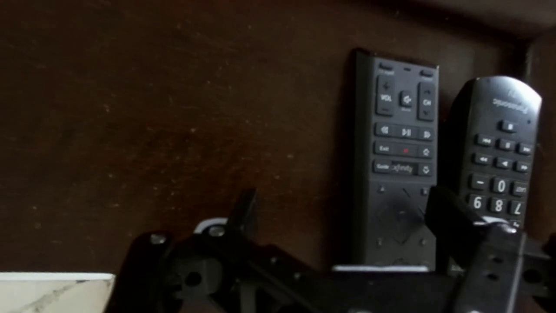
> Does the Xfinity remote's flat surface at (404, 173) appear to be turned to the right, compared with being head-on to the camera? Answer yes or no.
yes
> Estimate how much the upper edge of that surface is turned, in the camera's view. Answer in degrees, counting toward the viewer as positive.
-1
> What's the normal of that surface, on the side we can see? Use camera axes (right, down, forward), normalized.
[0.24, -0.06, -0.97]
